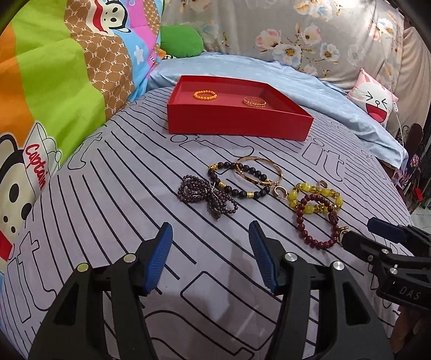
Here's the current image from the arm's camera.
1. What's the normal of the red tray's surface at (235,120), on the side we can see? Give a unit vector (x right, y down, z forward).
(0.09, 0.74, -0.67)
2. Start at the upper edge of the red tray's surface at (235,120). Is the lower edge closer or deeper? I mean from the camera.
deeper
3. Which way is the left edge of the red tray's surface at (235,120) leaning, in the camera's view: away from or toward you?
toward me
